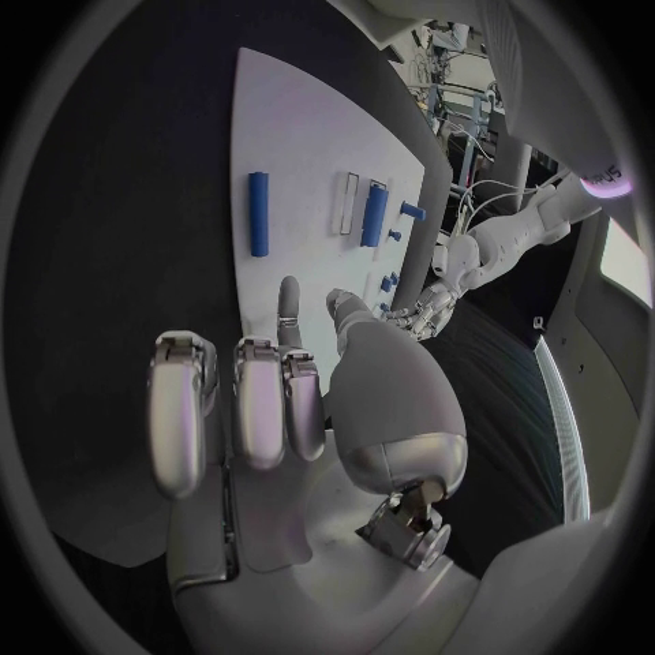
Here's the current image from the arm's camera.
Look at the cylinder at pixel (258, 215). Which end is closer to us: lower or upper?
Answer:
Upper.
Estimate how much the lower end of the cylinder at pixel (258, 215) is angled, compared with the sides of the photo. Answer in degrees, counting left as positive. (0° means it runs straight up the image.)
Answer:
-1
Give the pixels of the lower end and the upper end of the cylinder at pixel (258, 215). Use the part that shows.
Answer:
(259, 257) and (258, 172)
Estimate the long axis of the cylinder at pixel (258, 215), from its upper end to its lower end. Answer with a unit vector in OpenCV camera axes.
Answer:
[-0.12, 0.80, 0.59]
